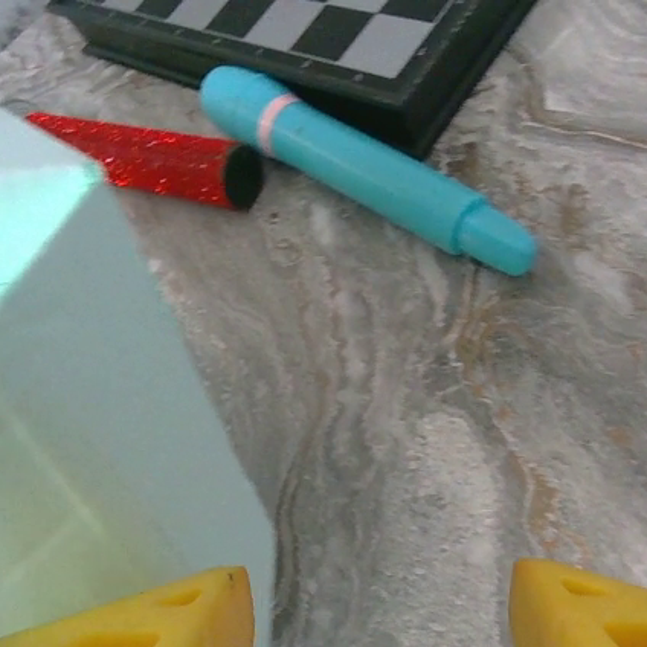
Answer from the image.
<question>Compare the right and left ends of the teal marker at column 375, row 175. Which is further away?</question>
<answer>The left end.</answer>
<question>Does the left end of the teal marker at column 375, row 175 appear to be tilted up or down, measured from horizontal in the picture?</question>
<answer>Up.</answer>
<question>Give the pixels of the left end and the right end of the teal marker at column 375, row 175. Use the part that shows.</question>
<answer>column 203, row 82 and column 534, row 262</answer>
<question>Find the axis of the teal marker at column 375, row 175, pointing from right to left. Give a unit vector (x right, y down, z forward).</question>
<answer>x=-0.70, y=-0.50, z=0.51</answer>
